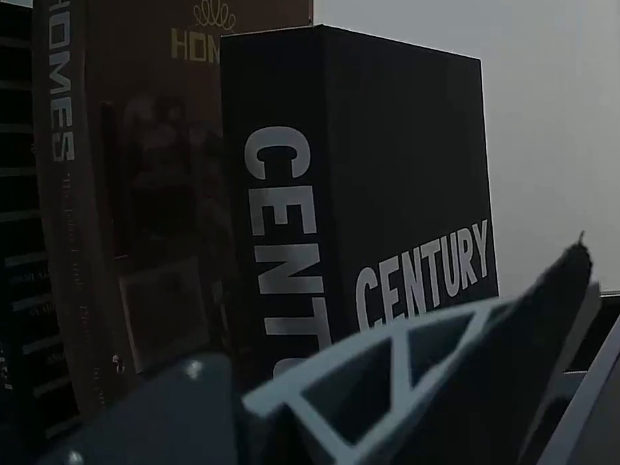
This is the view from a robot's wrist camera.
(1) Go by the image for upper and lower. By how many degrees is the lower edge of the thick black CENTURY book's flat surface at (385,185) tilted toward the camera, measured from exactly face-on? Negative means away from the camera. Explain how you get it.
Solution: Normal (right, down, forward): (0.83, -0.03, -0.56)
Result: 5
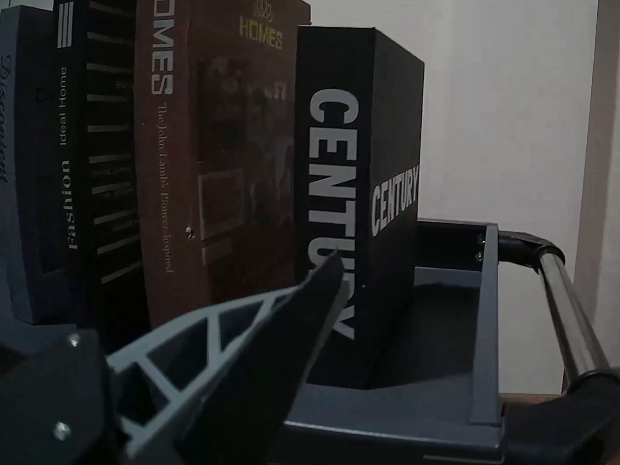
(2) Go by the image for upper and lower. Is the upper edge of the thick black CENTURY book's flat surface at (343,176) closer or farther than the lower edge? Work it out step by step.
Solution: Normal (right, down, forward): (-0.40, 0.25, -0.88)
Result: closer
